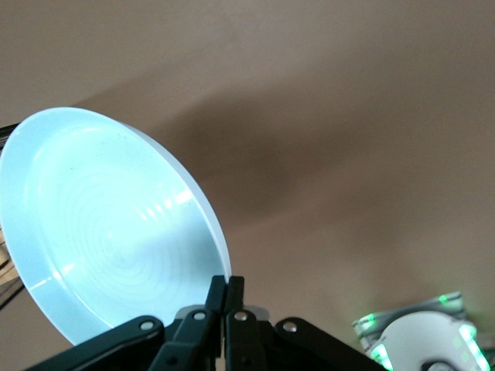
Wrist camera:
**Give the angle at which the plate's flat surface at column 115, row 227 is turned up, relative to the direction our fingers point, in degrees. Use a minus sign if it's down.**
-11

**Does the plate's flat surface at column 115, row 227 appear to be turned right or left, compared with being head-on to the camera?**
Left.

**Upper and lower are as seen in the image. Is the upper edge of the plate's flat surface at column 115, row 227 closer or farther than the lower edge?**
Closer.

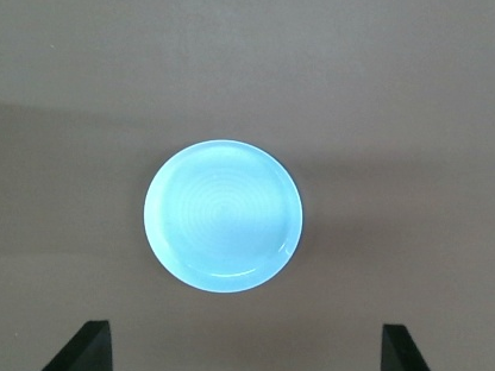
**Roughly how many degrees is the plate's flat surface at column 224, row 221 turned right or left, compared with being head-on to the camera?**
Left by 6°.

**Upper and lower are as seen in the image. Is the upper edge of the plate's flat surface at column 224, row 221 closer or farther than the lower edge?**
Closer.

